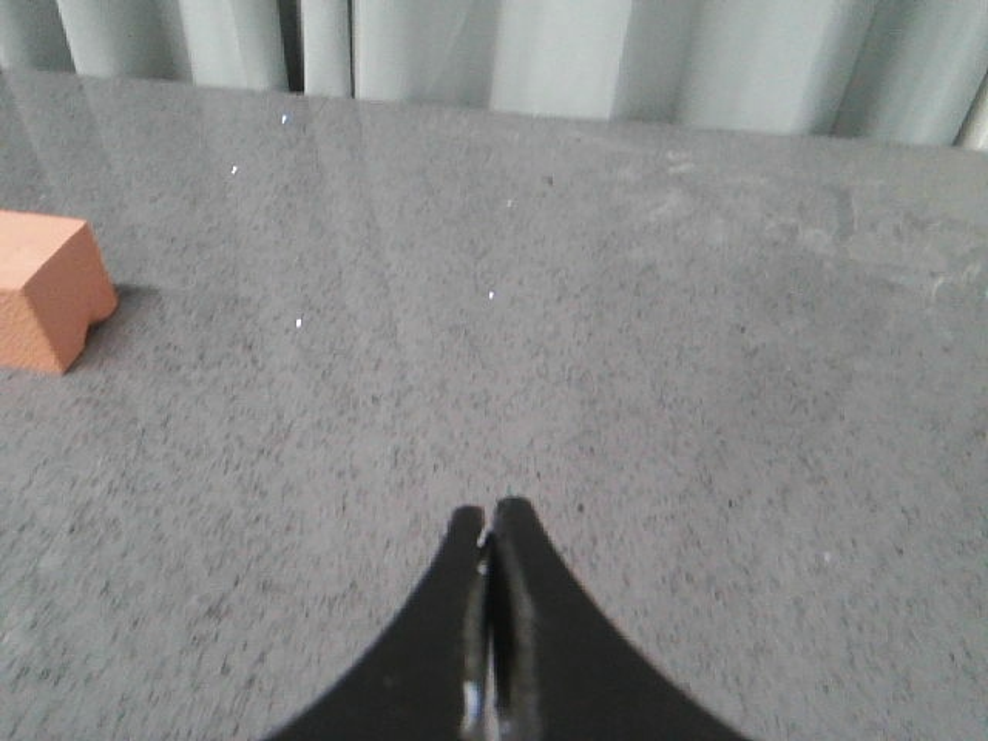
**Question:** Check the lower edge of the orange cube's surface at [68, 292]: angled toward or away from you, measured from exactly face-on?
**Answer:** away

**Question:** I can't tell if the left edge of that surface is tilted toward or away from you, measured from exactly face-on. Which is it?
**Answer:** toward

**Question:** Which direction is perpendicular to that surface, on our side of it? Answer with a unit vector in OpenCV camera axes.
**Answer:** [0.99, 0.13, -0.04]

